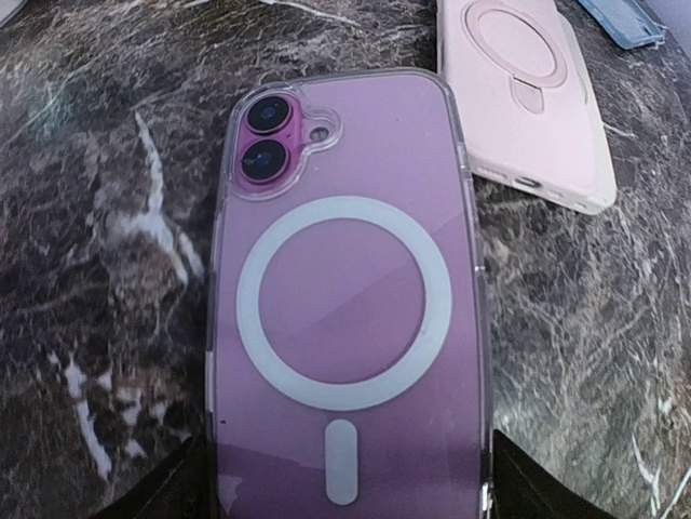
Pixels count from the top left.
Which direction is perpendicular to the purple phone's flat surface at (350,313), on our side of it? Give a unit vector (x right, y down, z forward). (-0.12, -0.28, -0.95)
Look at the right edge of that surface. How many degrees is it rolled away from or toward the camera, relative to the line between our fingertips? 7 degrees toward
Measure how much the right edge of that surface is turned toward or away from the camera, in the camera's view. 6 degrees toward
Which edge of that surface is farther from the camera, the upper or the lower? upper
